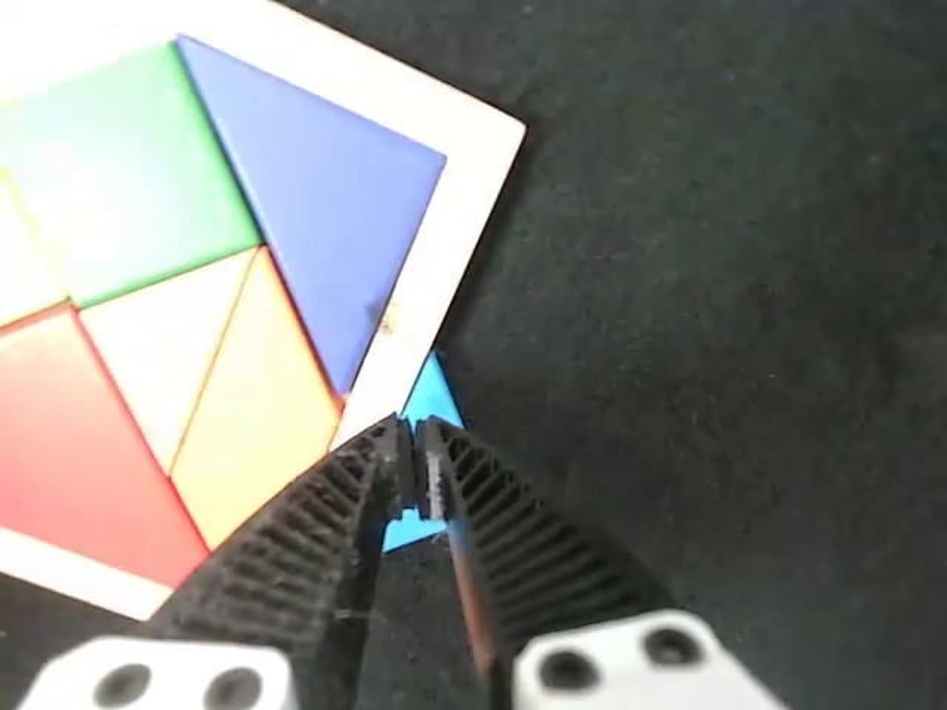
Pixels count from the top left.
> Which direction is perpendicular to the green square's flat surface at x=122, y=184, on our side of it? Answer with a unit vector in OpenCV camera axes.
x=0.04, y=0.23, z=-0.97
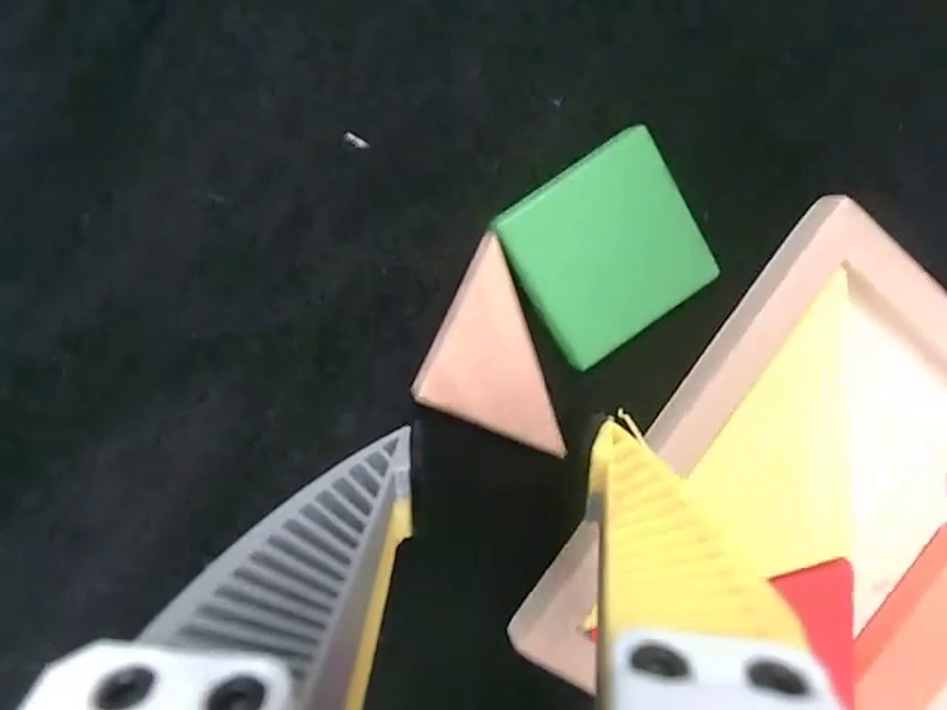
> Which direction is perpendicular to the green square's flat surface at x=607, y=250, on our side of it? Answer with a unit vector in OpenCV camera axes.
x=0.18, y=0.18, z=-0.97
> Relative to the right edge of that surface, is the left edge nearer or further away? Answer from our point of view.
nearer
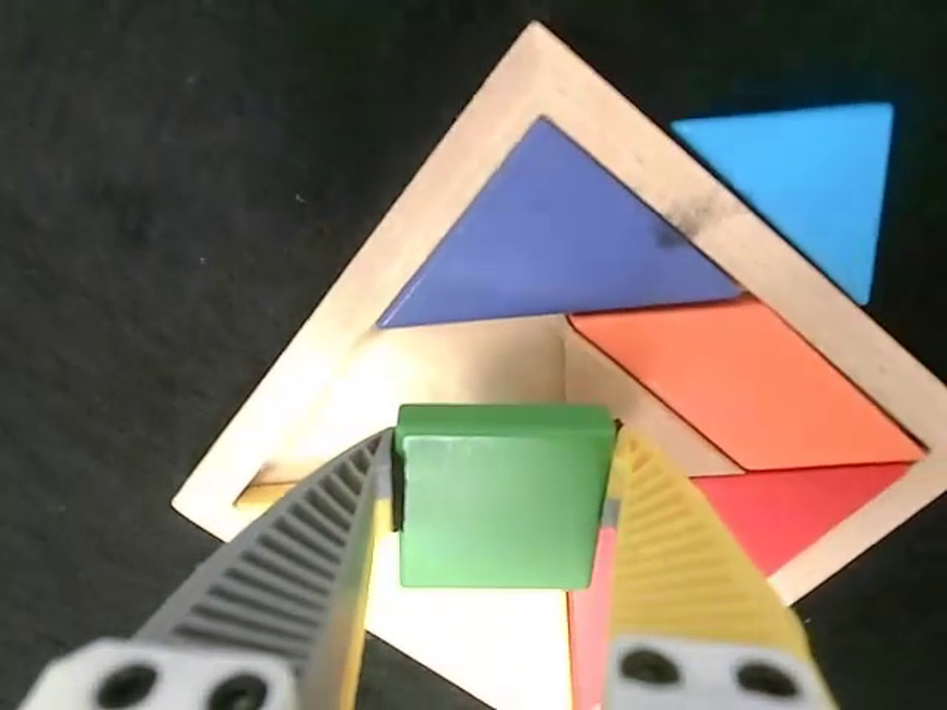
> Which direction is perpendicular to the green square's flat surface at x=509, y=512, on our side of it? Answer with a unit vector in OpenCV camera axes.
x=0.02, y=0.41, z=-0.91
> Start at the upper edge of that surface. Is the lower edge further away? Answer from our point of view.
yes
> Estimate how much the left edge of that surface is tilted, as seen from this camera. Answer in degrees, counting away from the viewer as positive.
-4
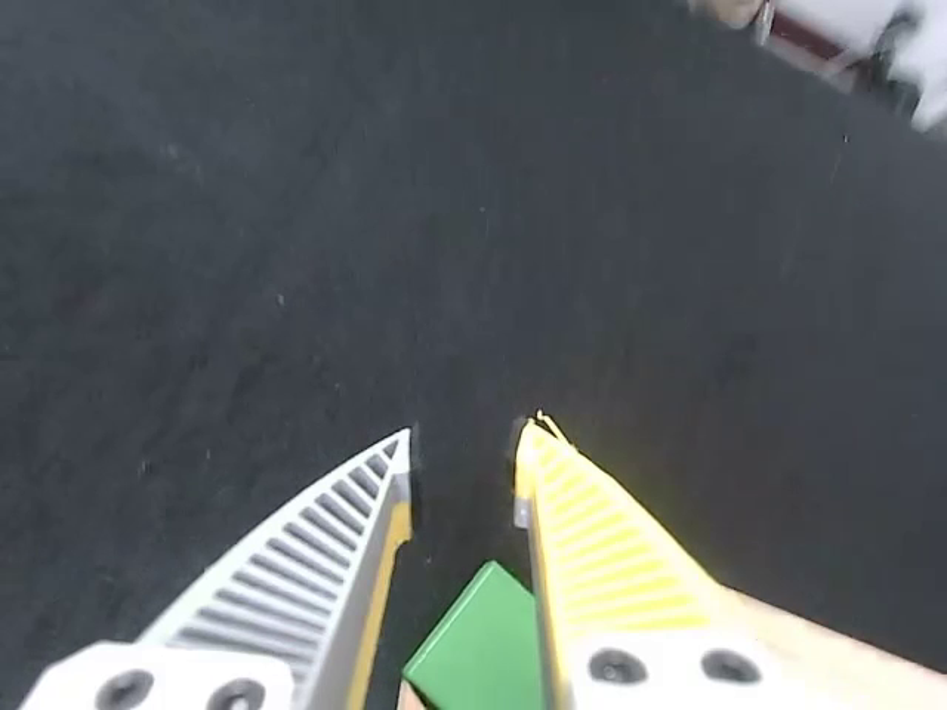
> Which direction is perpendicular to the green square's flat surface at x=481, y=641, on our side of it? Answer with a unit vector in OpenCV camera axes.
x=0.26, y=-0.35, z=-0.90
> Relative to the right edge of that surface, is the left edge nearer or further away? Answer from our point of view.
nearer
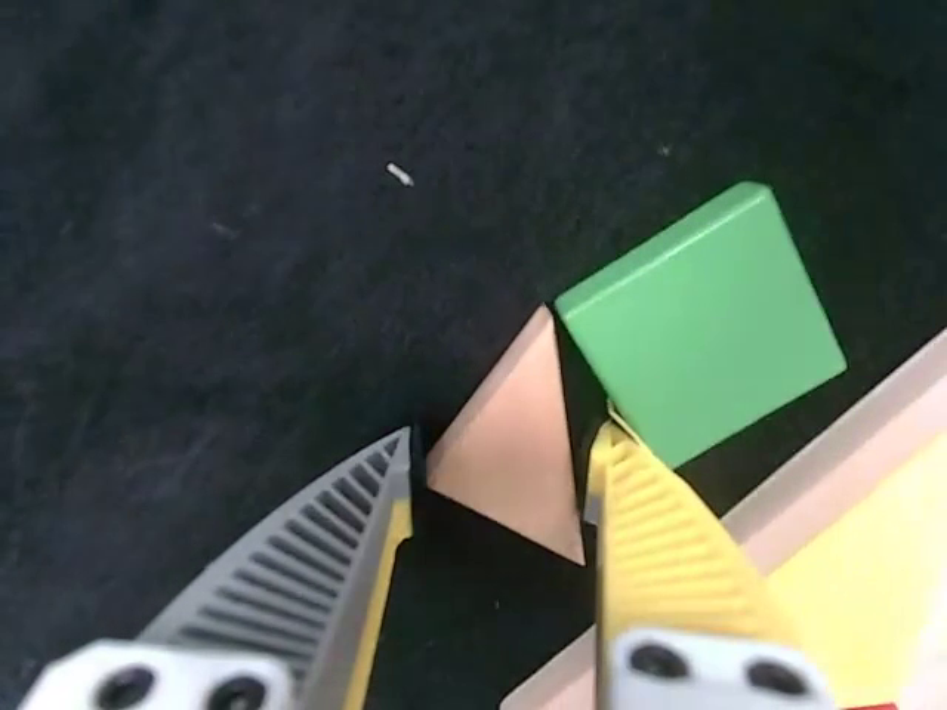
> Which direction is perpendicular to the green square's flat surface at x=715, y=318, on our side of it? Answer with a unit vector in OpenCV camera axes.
x=0.10, y=0.33, z=-0.94
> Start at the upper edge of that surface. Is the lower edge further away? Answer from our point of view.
yes
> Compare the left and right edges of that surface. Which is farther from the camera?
right
